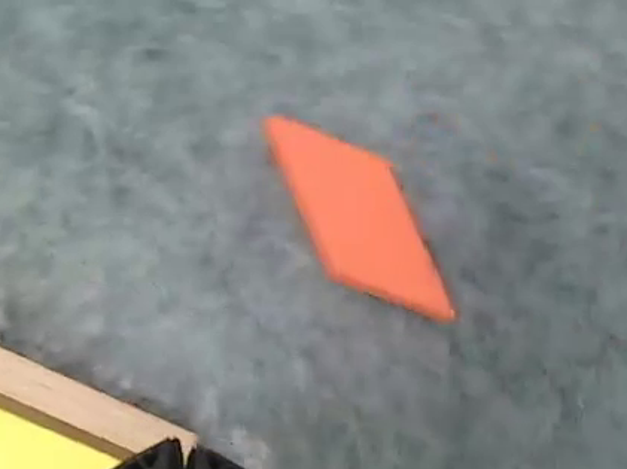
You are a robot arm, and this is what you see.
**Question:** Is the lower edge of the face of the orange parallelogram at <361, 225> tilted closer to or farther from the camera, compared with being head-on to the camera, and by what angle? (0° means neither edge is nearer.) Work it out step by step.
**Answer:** Normal (right, down, forward): x=0.24, y=-0.27, z=-0.93
Result: Closer by 17 degrees

